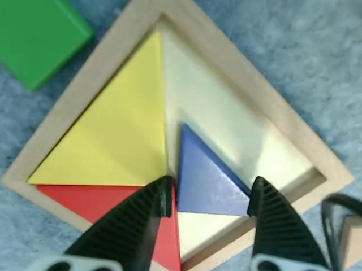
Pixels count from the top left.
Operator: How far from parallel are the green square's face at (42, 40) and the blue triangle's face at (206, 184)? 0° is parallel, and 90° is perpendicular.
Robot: 3 degrees
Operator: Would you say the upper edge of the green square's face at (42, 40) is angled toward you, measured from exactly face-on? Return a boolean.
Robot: true
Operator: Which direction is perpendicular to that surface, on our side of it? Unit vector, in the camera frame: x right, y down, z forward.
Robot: [-0.01, 0.43, -0.90]
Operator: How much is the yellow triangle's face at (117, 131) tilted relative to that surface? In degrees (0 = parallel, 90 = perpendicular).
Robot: 1 degree
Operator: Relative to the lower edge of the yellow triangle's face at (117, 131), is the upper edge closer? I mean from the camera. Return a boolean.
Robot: true
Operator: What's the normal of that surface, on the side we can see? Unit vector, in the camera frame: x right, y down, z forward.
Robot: [-0.04, 0.43, -0.90]
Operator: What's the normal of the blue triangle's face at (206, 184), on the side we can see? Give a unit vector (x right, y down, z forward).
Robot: [-0.05, 0.41, -0.91]
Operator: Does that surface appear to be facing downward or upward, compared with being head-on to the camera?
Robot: down
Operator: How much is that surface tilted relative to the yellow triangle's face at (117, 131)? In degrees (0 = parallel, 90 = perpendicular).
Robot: 2 degrees
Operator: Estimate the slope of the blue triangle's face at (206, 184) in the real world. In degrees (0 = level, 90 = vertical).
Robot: 5 degrees
